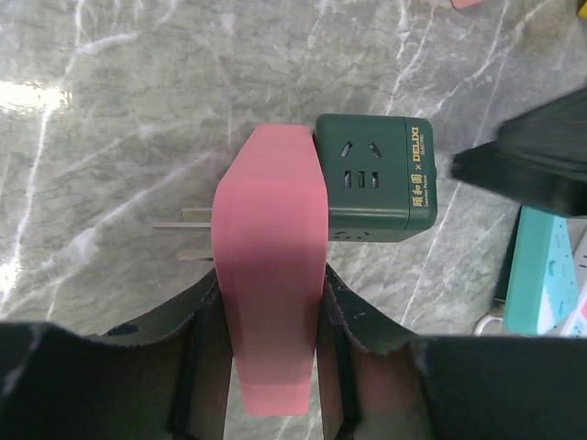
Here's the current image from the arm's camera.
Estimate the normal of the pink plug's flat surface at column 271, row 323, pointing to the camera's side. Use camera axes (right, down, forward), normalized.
[0.03, 0.62, -0.78]
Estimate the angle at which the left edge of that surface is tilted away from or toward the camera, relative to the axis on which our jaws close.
toward by 2°
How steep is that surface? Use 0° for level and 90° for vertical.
37°
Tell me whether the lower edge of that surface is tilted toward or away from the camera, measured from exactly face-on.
away
